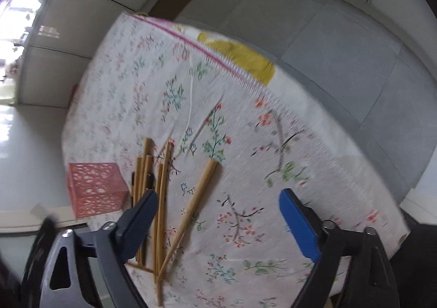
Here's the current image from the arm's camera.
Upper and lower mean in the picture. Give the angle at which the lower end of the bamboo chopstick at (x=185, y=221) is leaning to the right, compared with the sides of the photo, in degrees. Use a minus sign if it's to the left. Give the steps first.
Ends: lower (x=156, y=282); upper (x=214, y=159)
Result: -25

